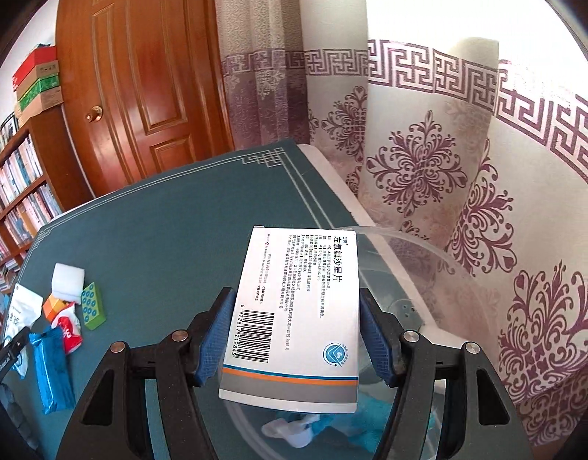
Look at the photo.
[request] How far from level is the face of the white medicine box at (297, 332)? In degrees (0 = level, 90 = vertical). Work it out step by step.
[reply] Normal (right, down, forward): (-0.06, -0.61, -0.79)
Up: (-0.06, -0.71, -0.70)
Result: 8°
